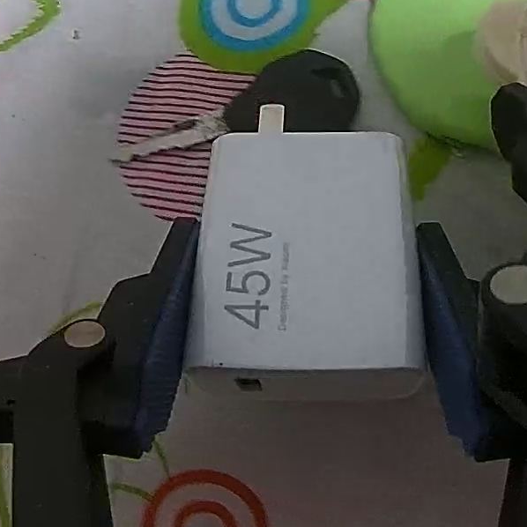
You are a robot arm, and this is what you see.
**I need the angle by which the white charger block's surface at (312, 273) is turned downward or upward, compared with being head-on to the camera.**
Up by 24 deg

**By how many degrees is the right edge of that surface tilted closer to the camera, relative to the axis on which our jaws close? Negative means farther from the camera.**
5

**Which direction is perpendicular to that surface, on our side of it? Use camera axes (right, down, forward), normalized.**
x=-0.13, y=-0.43, z=-0.89

